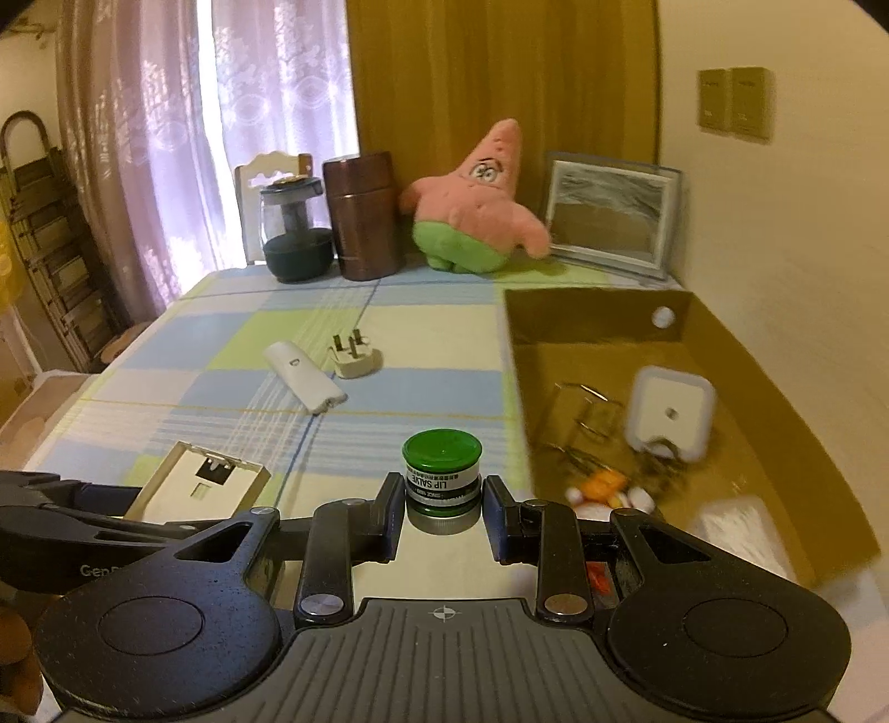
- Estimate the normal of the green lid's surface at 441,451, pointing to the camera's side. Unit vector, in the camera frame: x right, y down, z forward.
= (-0.04, -0.92, -0.39)
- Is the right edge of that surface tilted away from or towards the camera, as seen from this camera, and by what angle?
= 4 degrees towards
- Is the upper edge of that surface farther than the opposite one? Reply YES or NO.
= YES
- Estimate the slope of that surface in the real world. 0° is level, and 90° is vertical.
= 11 degrees
